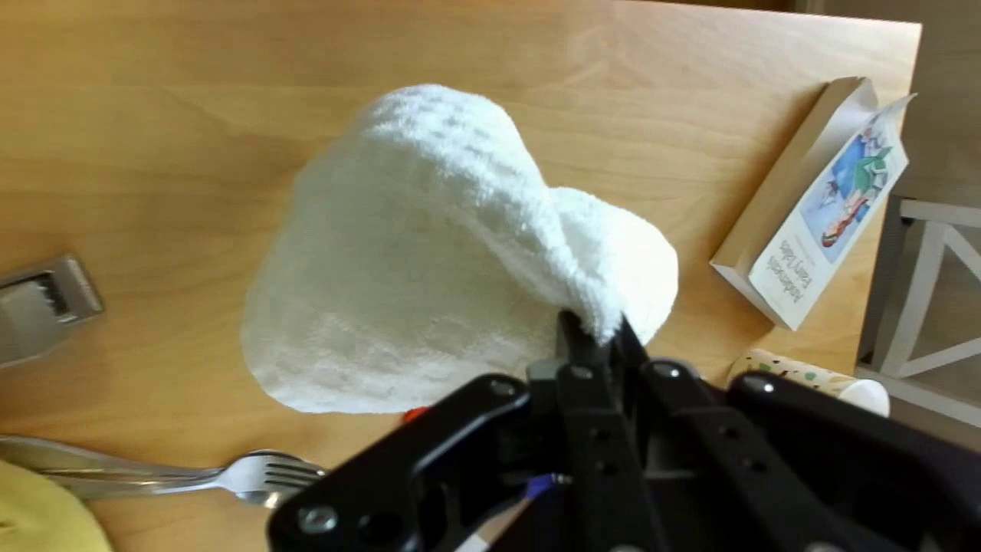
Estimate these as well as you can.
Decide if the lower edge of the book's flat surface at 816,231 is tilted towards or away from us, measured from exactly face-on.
away from us
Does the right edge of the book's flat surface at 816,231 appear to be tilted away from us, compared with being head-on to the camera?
yes
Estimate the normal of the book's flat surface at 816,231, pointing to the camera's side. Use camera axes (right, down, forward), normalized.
x=0.43, y=0.32, z=-0.84
